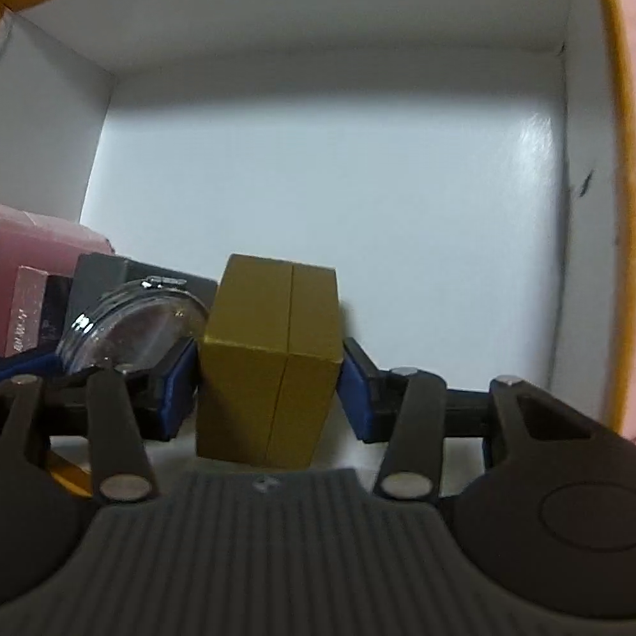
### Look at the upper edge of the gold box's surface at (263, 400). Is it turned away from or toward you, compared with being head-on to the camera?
Toward me

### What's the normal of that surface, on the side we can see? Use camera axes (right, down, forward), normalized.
x=0.01, y=0.53, z=-0.85

